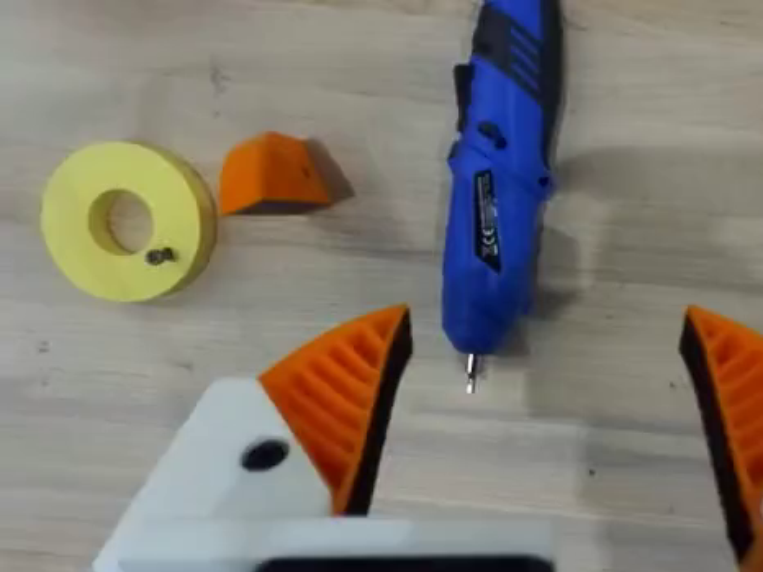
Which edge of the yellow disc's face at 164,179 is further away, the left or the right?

The left edge.

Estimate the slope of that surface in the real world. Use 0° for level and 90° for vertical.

0 degrees.

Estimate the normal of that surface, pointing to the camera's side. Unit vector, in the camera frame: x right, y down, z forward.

[-0.25, 0.13, -0.96]

